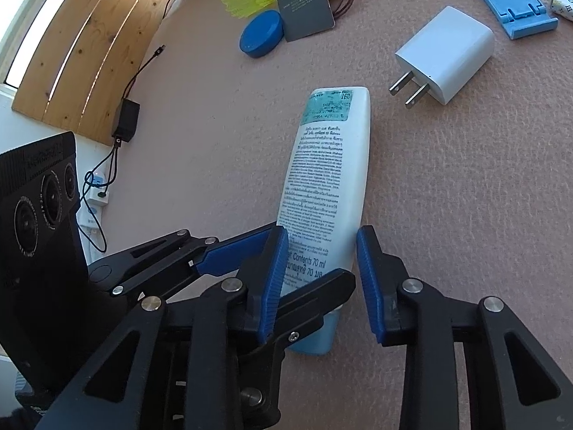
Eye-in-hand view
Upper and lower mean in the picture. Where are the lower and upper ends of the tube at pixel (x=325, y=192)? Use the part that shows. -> (x=309, y=300) and (x=339, y=83)
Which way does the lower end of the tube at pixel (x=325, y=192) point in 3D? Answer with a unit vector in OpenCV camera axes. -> [-0.15, 0.99, 0.01]
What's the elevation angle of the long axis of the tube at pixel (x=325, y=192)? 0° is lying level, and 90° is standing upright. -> 1 degree
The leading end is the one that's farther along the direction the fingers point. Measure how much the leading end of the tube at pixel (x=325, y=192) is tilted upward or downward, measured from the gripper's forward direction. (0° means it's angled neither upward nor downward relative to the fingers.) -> Upward by 64 degrees
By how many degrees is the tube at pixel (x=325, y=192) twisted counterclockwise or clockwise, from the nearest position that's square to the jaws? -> Clockwise by 9 degrees
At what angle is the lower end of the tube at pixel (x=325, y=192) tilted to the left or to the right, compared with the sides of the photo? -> To the left by 8 degrees
